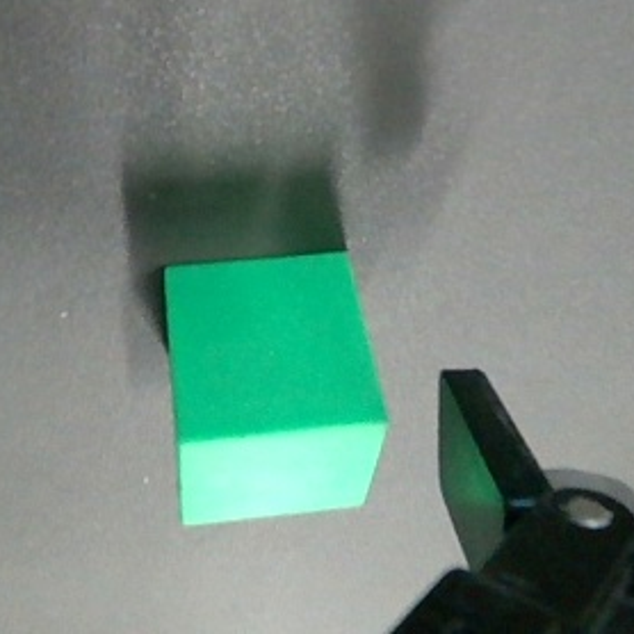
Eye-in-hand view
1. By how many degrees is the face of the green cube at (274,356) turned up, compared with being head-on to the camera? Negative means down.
26
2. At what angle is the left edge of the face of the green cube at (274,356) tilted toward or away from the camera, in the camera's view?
toward the camera by 3 degrees
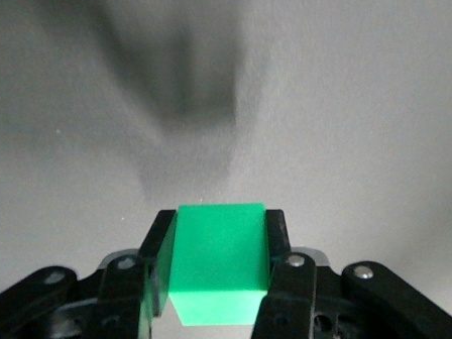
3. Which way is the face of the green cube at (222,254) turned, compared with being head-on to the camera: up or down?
up
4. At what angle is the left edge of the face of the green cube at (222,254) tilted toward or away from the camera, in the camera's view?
away from the camera by 8 degrees
